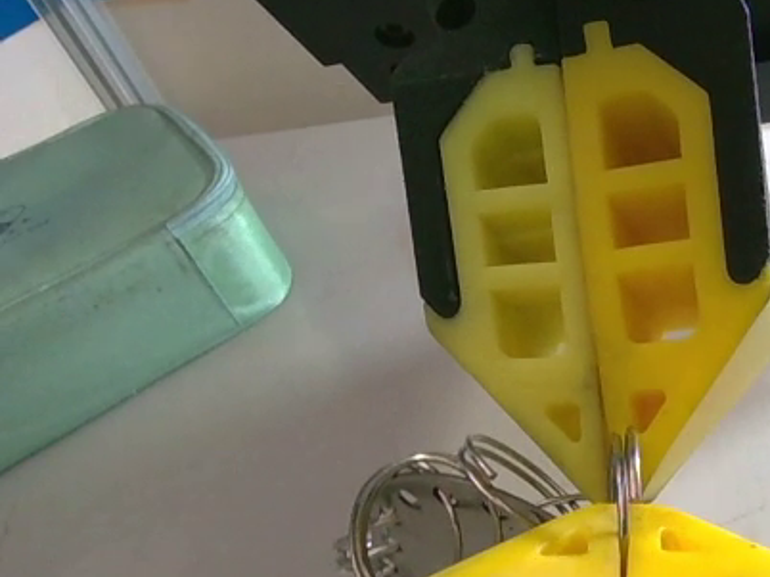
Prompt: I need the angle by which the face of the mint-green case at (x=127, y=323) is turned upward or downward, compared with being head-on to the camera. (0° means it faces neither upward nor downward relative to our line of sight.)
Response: 24° down.

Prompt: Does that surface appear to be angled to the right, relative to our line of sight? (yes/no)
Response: Yes.

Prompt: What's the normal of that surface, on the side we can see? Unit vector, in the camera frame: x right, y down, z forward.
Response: [0.41, 0.37, -0.83]

